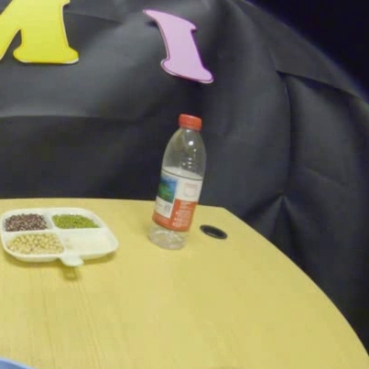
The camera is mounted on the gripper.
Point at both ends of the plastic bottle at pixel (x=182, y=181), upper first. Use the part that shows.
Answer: (x=190, y=115) and (x=164, y=248)
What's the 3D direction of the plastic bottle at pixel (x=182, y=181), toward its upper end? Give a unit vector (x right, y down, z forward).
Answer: [0.24, -0.96, -0.11]
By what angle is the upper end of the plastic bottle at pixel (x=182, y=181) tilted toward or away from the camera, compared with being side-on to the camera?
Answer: Toward the camera by 6 degrees
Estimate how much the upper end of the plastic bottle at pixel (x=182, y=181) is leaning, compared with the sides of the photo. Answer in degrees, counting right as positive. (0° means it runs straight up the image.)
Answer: 11
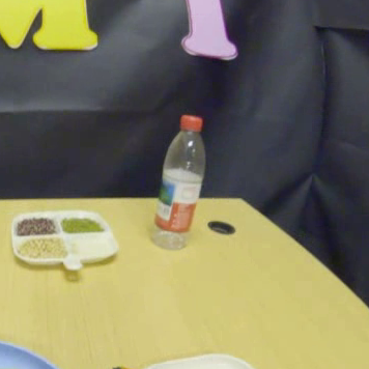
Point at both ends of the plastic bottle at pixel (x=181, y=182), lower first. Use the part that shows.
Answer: (x=166, y=248) and (x=191, y=115)
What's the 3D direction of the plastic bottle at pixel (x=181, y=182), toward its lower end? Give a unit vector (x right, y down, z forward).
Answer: [-0.18, 0.96, 0.20]
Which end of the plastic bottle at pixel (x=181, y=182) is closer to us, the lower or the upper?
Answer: The upper end
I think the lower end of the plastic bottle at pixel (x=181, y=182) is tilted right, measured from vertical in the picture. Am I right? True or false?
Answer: False
